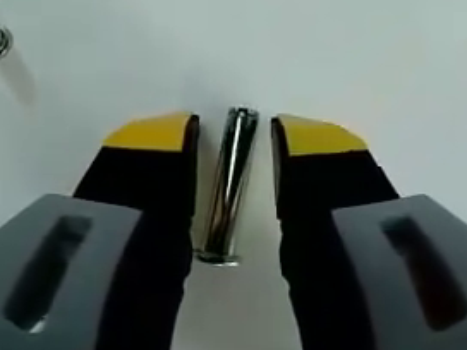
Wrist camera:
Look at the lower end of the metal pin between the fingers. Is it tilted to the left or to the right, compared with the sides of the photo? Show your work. Ends: lower (213,265); upper (244,106)
Result: to the left
